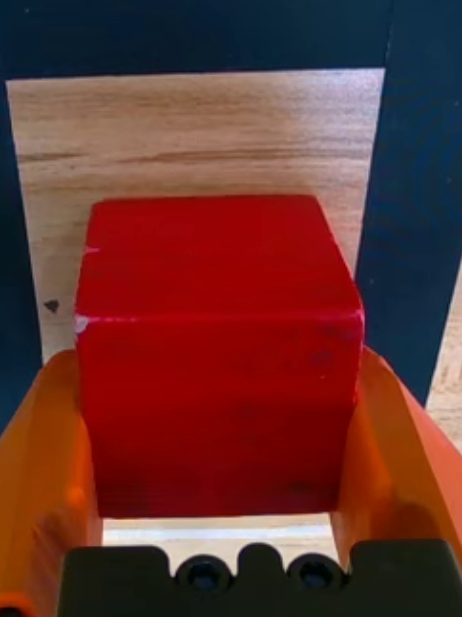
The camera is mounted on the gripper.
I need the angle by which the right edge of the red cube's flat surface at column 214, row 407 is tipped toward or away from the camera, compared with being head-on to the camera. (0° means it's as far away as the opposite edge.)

6° away

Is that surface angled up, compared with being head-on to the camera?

no

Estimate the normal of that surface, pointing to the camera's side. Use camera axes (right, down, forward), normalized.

x=0.10, y=0.52, z=-0.85

